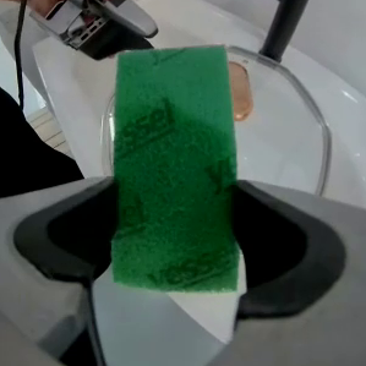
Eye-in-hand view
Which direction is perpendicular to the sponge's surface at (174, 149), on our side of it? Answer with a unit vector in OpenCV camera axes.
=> (0.01, 0.27, -0.96)
